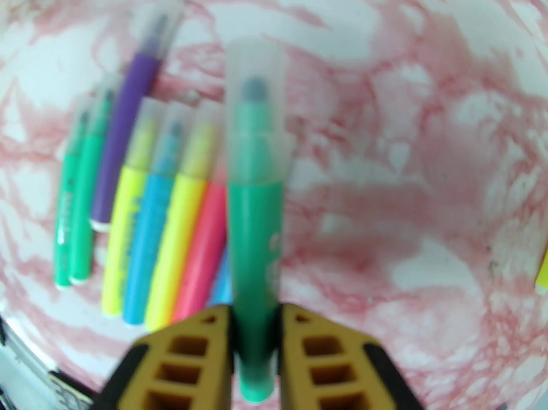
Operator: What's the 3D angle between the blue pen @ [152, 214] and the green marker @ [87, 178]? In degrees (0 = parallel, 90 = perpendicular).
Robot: 2 degrees
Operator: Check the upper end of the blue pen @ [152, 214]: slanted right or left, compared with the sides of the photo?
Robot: right
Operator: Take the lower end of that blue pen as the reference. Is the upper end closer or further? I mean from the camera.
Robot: closer
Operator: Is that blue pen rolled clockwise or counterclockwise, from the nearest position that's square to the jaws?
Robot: clockwise
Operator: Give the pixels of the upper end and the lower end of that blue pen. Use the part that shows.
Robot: [183, 104] and [133, 324]
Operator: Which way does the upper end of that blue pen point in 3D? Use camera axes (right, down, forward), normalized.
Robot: x=0.31, y=-0.94, z=-0.15
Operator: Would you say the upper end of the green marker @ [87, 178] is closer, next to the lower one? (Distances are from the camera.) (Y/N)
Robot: Y
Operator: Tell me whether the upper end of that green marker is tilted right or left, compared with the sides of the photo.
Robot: right
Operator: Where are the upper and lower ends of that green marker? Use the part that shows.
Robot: [113, 74] and [78, 284]
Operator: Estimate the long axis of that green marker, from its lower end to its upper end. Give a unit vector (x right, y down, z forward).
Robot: x=0.29, y=-0.94, z=-0.17
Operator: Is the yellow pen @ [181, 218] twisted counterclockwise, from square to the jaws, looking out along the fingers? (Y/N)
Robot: N
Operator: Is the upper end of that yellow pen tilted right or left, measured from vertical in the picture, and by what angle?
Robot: 15 degrees right
